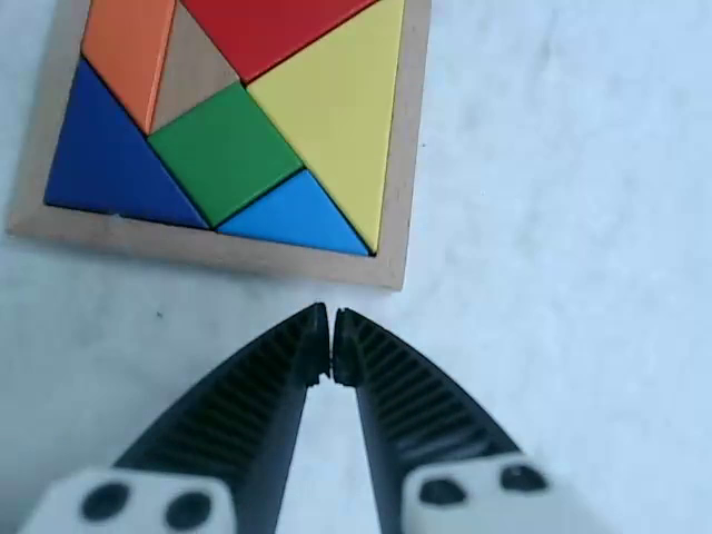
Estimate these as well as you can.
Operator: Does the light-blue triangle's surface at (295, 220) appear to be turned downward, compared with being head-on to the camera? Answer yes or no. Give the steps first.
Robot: Normal (right, down, forward): (0.07, -0.16, -0.99)
Result: no
